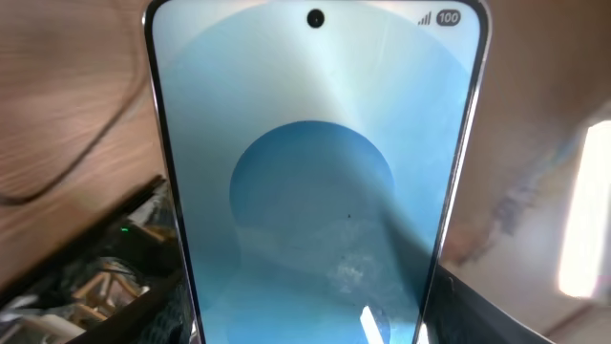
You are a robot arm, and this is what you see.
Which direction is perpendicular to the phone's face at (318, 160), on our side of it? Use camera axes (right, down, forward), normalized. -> (-0.03, 0.34, -0.94)
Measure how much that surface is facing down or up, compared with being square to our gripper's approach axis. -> 6 deg up
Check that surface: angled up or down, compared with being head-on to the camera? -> Down
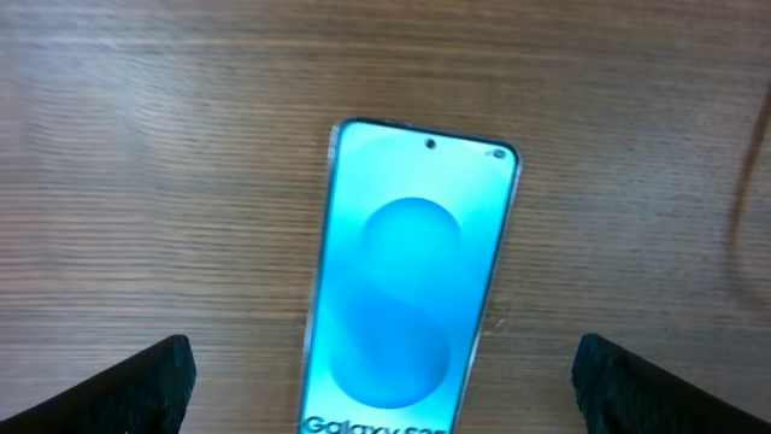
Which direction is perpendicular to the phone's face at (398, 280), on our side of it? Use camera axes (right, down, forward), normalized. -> (0.03, 0.21, -0.98)
